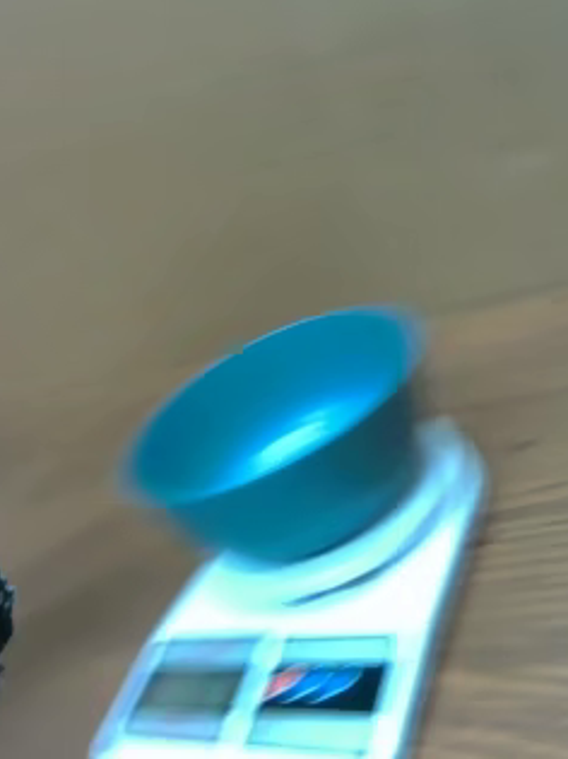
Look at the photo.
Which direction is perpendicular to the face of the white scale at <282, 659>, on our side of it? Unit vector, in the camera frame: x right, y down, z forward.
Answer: [-0.46, -0.77, -0.45]
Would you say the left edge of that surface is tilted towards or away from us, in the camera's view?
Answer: Away
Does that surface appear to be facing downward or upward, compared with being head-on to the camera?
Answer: Up
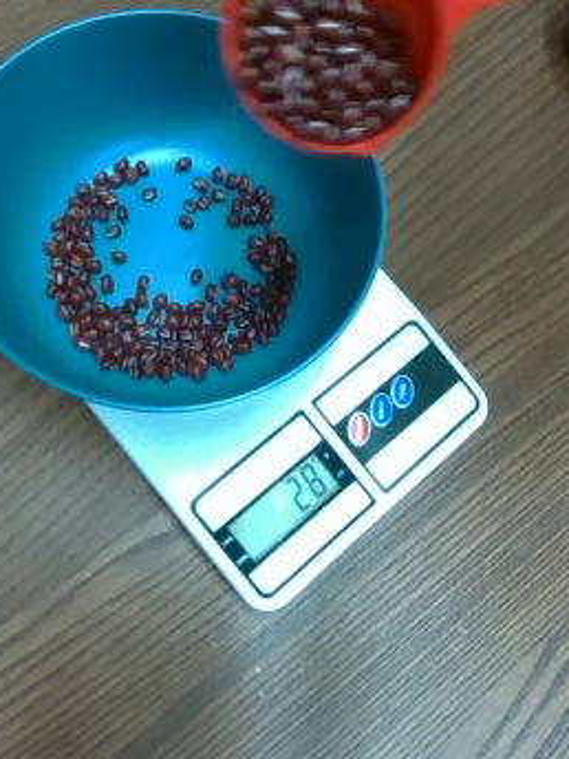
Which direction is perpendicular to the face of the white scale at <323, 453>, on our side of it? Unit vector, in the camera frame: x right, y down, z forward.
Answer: [0.18, -0.16, -0.97]
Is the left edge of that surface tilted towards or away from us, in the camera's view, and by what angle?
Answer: 13° towards
